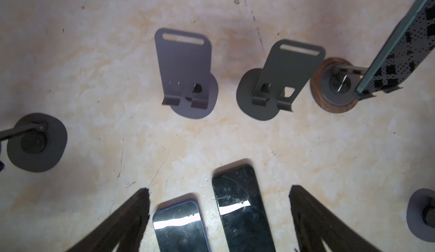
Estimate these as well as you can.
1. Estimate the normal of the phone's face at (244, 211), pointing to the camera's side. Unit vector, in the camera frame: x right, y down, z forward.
(0.04, 0.04, -1.00)
